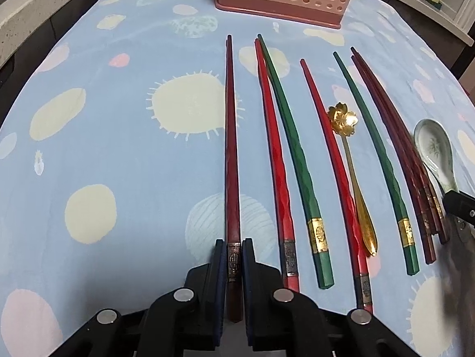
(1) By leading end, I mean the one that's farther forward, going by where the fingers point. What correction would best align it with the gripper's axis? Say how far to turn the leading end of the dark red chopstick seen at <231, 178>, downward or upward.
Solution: Turn it 46 degrees downward.
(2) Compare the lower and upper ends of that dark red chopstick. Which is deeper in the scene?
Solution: The upper end.
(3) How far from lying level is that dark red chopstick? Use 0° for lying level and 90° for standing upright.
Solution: 0 degrees.
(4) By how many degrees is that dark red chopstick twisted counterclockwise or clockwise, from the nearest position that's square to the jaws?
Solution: 2 degrees counterclockwise.
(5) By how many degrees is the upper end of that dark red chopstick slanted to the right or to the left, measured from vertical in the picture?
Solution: 1 degree to the left.
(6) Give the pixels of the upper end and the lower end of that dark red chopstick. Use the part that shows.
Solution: <228, 35> and <235, 321>
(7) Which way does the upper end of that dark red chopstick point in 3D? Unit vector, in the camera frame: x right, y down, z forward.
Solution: [-0.03, -0.87, 0.49]
